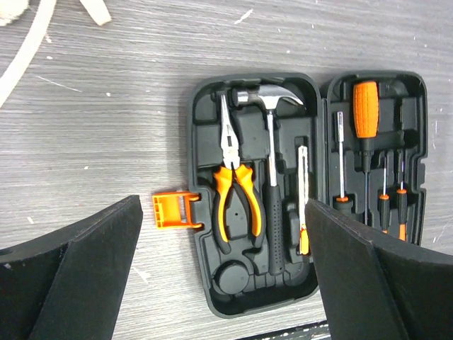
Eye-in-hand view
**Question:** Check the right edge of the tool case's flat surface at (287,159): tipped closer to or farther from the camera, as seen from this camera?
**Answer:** farther from the camera

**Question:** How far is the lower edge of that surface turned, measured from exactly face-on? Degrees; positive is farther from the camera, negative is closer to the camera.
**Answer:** 8

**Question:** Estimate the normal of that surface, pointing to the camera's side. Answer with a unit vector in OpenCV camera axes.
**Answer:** (0.29, 0.15, -0.95)

